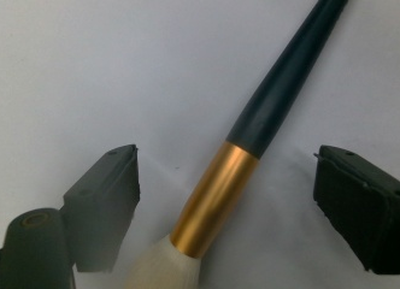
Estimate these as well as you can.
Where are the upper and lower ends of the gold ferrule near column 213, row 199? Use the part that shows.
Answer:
column 241, row 148 and column 181, row 252
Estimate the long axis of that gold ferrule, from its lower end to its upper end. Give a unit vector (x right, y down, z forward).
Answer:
(0.51, -0.86, 0.05)
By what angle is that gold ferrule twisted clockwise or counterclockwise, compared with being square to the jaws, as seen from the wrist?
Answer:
CW by 32°.
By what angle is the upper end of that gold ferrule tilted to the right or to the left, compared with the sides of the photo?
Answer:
Right by 30°.
